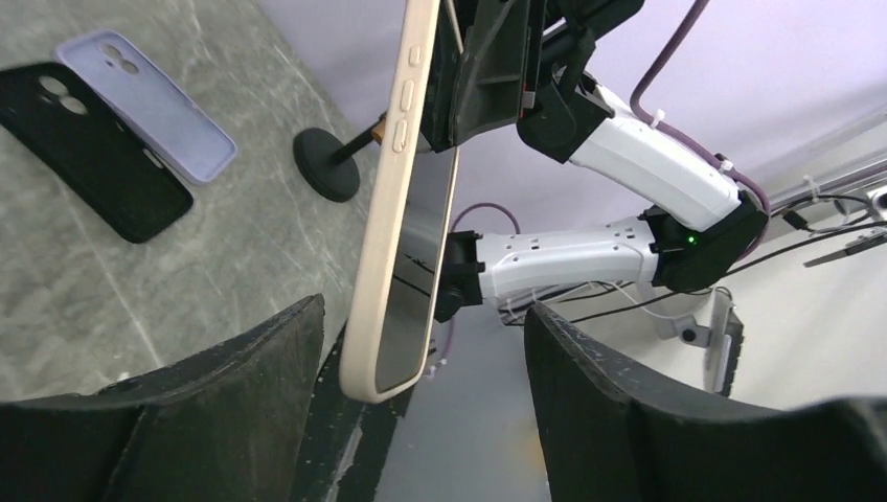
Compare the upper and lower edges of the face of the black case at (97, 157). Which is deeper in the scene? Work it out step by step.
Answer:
Normal (right, down, forward): x=0.80, y=-0.43, z=-0.42
Result: the upper edge
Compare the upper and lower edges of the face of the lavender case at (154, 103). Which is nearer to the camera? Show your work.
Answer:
Normal (right, down, forward): x=0.79, y=-0.41, z=-0.45
Result: the lower edge
